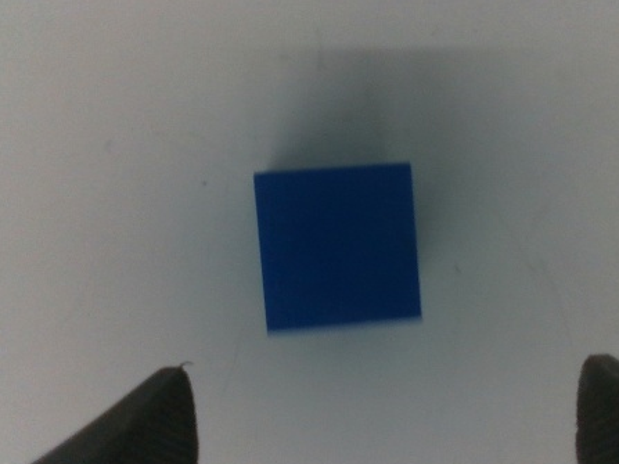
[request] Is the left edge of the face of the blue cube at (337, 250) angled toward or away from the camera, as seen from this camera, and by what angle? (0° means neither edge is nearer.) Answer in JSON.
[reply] {"direction": "toward", "degrees": 3}
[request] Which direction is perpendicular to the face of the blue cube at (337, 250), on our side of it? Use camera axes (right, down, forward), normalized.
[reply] [0.01, -0.02, -1.00]
